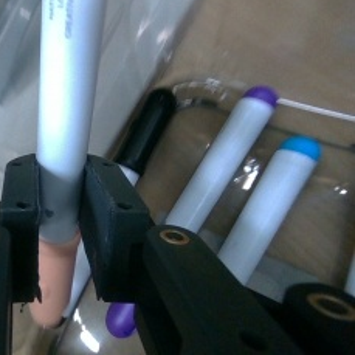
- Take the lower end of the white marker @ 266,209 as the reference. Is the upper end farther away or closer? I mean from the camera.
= farther away
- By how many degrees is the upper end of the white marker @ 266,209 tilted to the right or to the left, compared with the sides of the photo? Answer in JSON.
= {"direction": "right", "degrees": 30}
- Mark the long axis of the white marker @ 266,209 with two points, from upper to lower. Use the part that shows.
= 307,137 and 228,275
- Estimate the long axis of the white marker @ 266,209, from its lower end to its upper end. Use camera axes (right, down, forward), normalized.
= (0.45, -0.88, 0.16)
